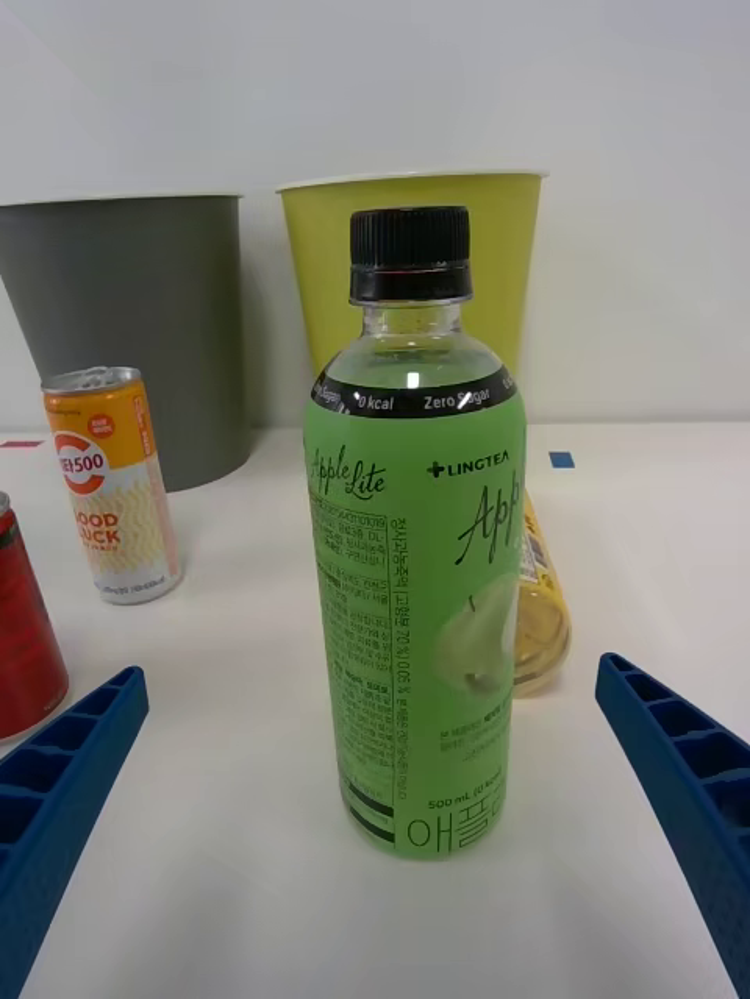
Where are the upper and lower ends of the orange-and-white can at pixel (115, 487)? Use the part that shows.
(89, 368) and (141, 602)

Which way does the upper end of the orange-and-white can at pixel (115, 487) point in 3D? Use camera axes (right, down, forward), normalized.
x=-0.03, y=-0.91, z=-0.42

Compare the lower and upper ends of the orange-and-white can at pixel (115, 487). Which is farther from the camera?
Lower.

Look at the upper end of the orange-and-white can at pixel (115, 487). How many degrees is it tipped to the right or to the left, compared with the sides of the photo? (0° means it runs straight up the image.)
13° left.

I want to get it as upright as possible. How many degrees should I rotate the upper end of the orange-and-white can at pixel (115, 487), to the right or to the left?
Turn it 1° left.

